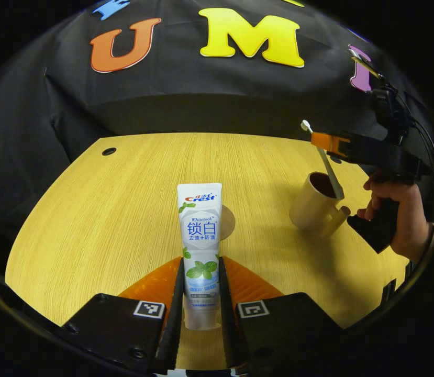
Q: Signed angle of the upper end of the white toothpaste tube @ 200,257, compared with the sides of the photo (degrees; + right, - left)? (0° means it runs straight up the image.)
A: -1
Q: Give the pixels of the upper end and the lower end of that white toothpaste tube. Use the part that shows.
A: 199,183 and 202,330
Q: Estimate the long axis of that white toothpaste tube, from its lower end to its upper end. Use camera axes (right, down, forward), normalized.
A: (-0.03, -0.97, 0.24)
